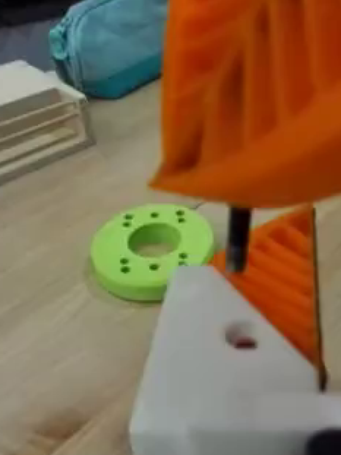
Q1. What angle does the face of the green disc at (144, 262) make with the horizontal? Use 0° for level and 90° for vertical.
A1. 1 degree

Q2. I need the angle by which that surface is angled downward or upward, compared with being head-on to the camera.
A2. 46 degrees up

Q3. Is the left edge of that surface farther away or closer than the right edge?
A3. farther away

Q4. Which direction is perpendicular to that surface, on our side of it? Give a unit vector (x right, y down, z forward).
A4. x=-0.09, y=-0.76, z=-0.65

